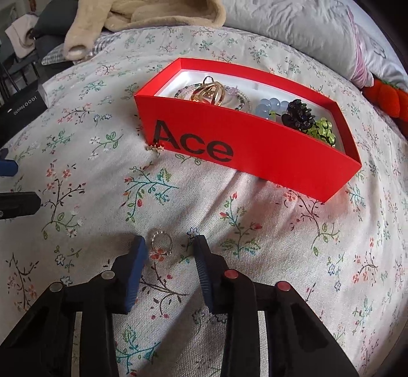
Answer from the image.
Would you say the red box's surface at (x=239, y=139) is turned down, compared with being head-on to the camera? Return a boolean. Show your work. Normal (right, down, forward): [-0.34, 0.80, -0.50]
Result: true
